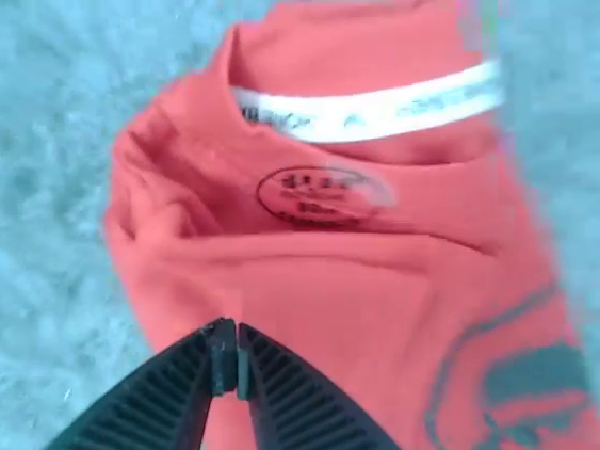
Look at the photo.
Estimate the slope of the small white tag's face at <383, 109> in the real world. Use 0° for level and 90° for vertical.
11°.
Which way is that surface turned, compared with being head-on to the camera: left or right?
Right.
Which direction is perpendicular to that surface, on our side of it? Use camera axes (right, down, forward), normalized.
[0.10, 0.13, -0.99]
